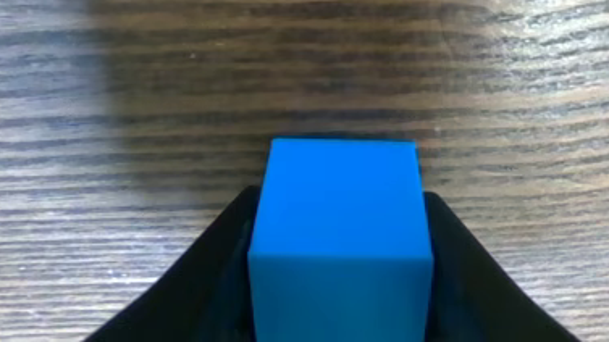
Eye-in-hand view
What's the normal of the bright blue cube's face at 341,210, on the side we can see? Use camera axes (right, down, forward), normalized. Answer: x=-0.02, y=-0.70, z=-0.71
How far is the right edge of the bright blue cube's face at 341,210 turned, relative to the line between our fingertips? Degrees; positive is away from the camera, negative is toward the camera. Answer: 4
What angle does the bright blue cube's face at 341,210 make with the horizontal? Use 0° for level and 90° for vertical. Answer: 84 deg
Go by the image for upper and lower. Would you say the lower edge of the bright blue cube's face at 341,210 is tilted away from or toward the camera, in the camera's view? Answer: toward the camera
